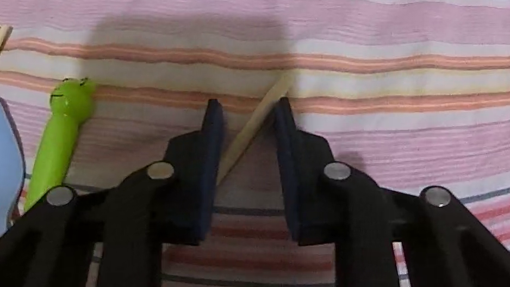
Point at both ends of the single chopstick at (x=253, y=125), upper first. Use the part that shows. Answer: (x=291, y=68) and (x=213, y=181)
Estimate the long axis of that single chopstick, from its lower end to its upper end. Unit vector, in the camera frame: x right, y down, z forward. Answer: (0.54, -0.81, 0.22)
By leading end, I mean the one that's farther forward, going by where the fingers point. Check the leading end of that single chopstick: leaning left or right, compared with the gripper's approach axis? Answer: Right
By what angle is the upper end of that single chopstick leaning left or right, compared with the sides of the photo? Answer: Right by 34°
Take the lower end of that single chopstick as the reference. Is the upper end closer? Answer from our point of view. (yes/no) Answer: No
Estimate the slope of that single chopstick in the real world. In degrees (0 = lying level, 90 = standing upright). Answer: 1°
